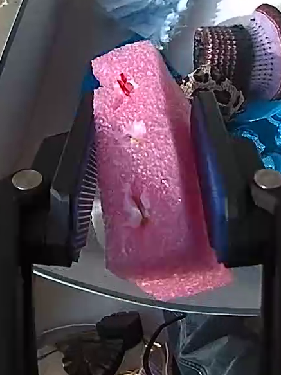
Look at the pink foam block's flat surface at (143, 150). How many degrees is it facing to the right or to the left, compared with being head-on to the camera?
14° left.
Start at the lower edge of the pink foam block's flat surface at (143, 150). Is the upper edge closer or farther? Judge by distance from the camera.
Farther.
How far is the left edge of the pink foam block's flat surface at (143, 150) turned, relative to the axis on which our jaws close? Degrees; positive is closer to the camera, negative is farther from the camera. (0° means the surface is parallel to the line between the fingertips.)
-12
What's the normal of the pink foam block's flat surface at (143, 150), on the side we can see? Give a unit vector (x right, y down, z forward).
[-0.21, -0.42, -0.88]
